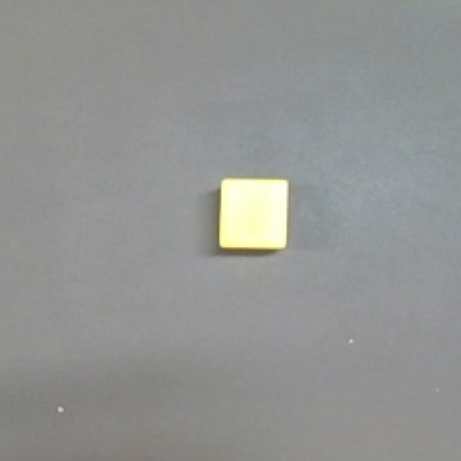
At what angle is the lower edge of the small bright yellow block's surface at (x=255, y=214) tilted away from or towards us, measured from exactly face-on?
Towards by 3 deg.
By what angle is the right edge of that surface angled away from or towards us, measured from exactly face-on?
0 deg.
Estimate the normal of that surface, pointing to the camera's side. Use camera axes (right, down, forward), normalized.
(-0.03, -0.02, -1.00)
